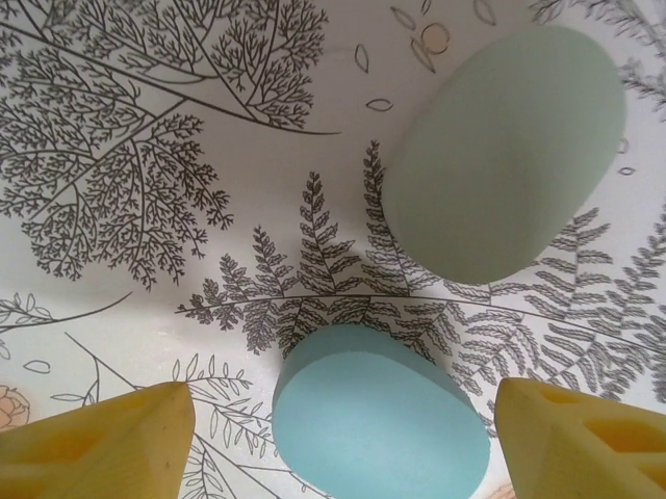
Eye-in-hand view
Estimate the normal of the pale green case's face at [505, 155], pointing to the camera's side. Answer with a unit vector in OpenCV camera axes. (0.04, 0.22, -0.98)
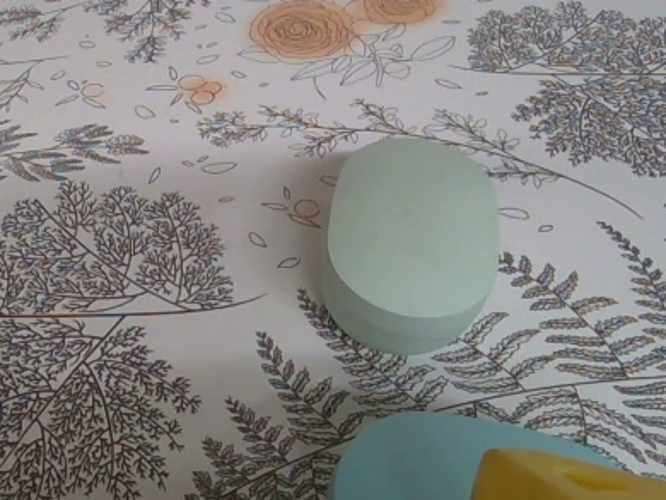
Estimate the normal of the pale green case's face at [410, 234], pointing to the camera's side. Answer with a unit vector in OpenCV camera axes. (0.11, -0.59, -0.80)
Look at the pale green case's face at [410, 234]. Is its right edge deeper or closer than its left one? deeper
